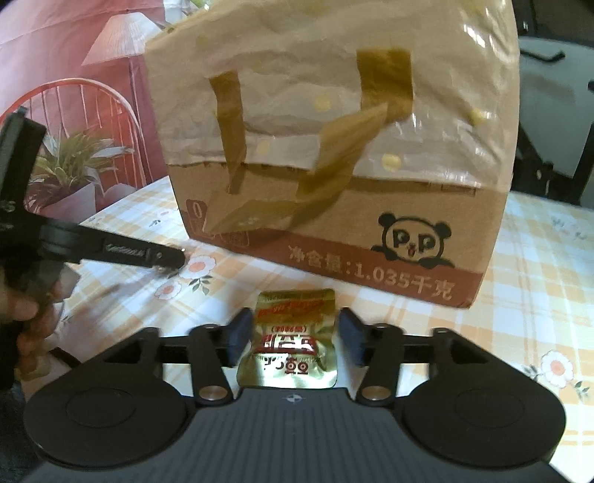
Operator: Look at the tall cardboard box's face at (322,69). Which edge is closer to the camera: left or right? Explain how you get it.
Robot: Normal (right, down, forward): (-0.50, 0.51, -0.70)
Result: The right edge
